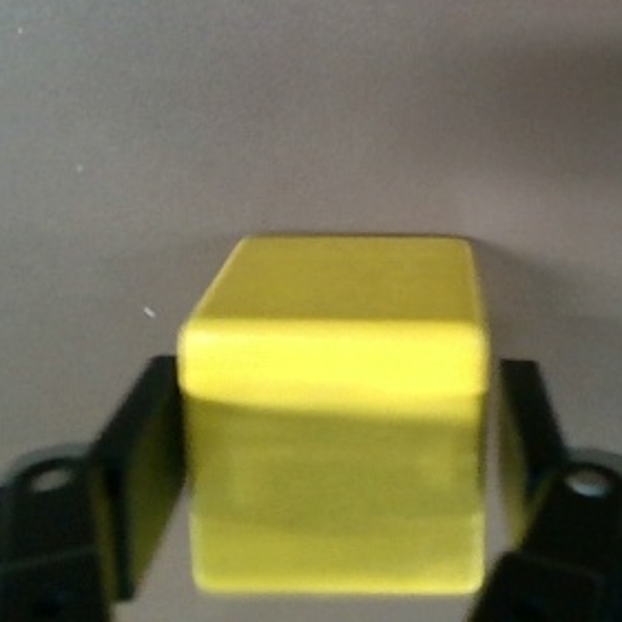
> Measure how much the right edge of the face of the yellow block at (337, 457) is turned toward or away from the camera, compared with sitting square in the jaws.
Away from the camera by 1°.
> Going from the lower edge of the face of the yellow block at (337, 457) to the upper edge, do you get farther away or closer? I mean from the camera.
Closer.
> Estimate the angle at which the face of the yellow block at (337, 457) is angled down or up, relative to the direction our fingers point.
Down by 3°.
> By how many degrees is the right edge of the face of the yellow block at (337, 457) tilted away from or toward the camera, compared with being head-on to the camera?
Toward the camera by 3°.
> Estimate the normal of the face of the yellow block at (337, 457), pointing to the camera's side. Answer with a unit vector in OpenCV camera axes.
[-0.08, 0.41, -0.91]
